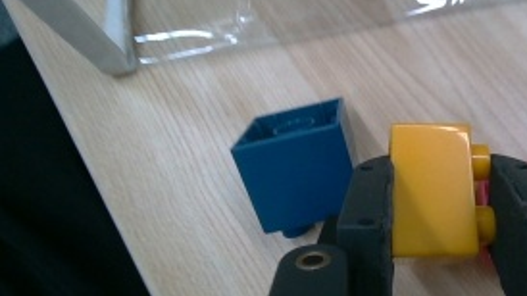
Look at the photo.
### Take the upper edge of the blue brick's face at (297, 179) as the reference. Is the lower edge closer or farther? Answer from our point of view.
Farther.

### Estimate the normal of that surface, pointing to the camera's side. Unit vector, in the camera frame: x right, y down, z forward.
(-0.18, 0.36, -0.92)

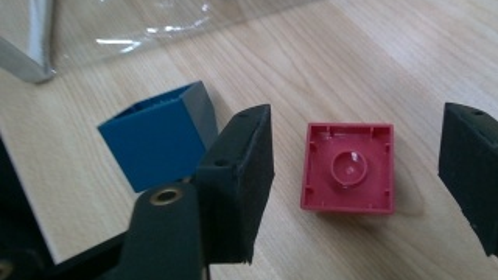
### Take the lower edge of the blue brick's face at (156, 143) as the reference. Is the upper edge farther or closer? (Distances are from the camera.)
Closer.

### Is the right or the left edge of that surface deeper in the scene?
Left.

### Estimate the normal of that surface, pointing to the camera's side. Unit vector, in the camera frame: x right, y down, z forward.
(-0.09, 0.37, -0.92)

